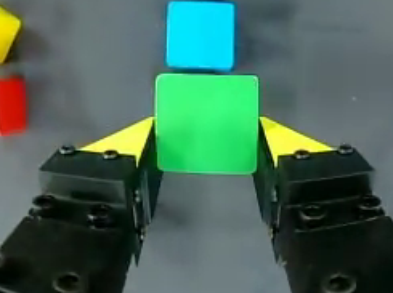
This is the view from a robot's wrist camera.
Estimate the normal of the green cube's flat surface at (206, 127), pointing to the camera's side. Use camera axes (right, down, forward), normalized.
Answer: x=-0.07, y=0.16, z=-0.99
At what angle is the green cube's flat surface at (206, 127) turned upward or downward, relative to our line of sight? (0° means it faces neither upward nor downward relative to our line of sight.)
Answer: Downward by 6 degrees
